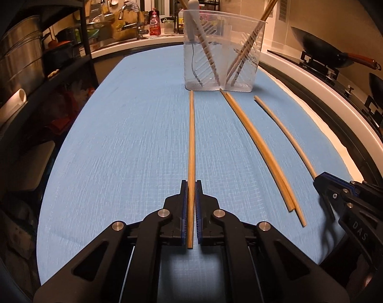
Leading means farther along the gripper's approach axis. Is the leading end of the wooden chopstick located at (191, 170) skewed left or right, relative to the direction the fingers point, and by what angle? 1° right.
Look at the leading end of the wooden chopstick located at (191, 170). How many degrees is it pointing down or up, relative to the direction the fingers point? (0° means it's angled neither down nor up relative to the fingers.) 30° up.
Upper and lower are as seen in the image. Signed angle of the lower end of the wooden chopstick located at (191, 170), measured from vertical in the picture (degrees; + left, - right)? 1
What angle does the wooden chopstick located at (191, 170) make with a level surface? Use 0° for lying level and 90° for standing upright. 2°.
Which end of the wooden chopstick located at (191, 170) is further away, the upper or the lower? Upper.
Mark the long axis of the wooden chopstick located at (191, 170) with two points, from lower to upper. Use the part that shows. (190, 248) and (192, 90)
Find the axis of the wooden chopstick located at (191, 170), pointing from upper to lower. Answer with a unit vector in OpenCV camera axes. x=-0.01, y=0.74, z=-0.68
